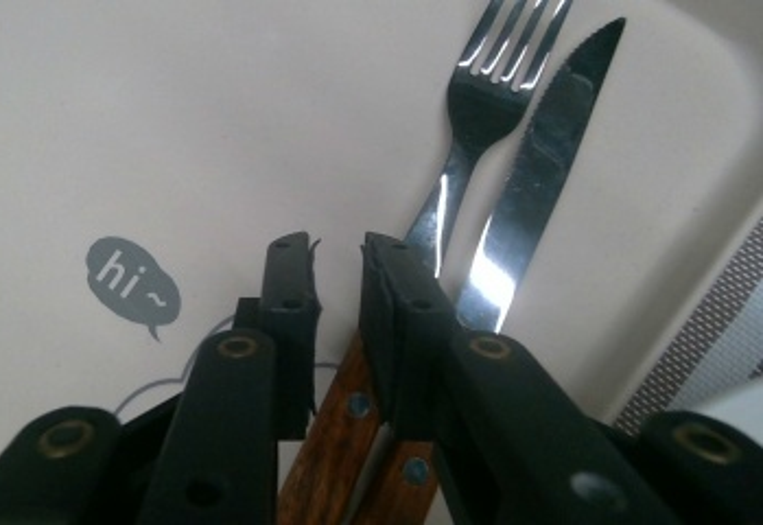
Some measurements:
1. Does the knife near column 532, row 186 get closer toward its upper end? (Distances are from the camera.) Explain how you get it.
Ends: upper column 604, row 15; lower column 473, row 329
Axis, lower to upper (right, down, forward): x=0.41, y=-0.88, z=0.23
Result: No.
